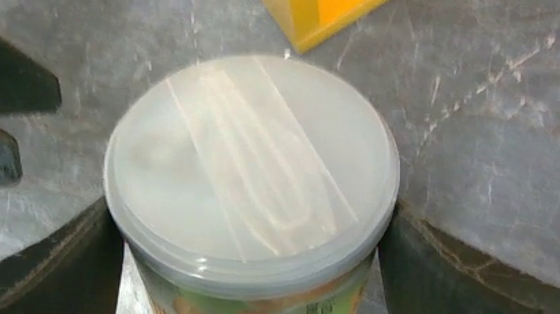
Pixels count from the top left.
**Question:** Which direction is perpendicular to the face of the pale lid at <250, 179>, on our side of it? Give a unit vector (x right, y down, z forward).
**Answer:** (-0.01, -0.62, -0.78)

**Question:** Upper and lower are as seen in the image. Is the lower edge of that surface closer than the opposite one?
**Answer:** yes

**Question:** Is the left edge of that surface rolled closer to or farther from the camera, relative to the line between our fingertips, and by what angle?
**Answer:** 3° farther

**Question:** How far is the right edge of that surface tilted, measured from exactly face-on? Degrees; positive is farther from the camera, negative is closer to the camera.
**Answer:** -4

